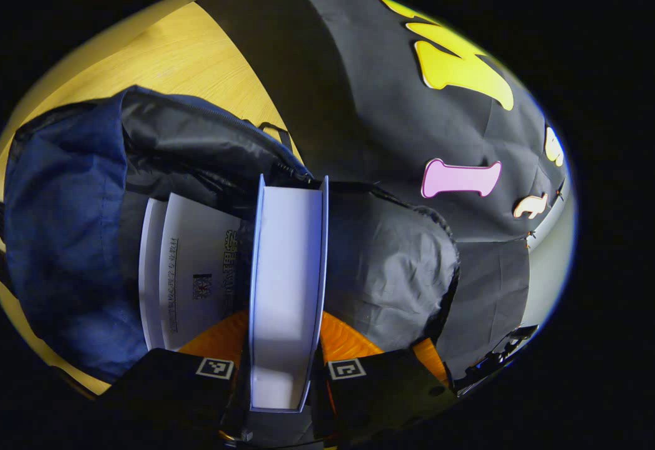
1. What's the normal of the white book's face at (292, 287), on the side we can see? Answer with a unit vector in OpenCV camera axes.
x=0.19, y=-0.18, z=-0.96
